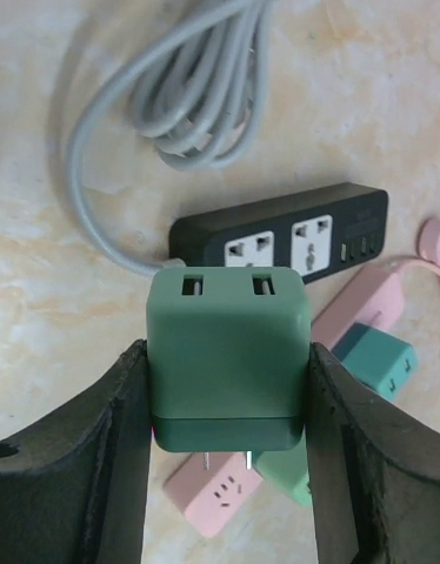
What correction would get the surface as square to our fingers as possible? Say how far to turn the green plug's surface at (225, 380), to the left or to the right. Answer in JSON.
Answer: {"turn": "left", "degrees": 1}
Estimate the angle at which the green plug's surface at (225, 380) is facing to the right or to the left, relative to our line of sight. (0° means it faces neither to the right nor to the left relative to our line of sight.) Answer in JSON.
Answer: {"direction": "right", "degrees": 1}
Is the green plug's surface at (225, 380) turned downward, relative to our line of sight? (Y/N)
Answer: Y
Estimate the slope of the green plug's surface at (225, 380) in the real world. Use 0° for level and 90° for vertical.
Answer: 39 degrees
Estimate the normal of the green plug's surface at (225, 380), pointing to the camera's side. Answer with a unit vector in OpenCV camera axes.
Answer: x=0.00, y=0.34, z=-0.94
